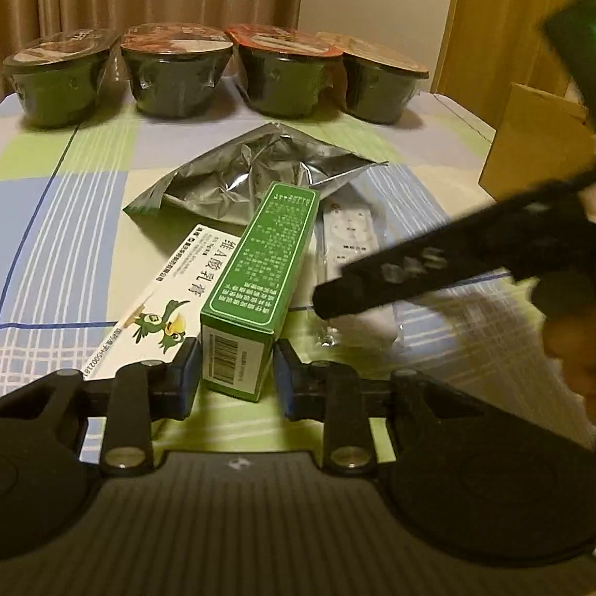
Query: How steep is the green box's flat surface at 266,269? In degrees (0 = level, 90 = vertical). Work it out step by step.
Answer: Normal (right, down, forward): x=0.21, y=-0.65, z=-0.73
Up: x=0.18, y=-0.66, z=-0.73
Result: 2°
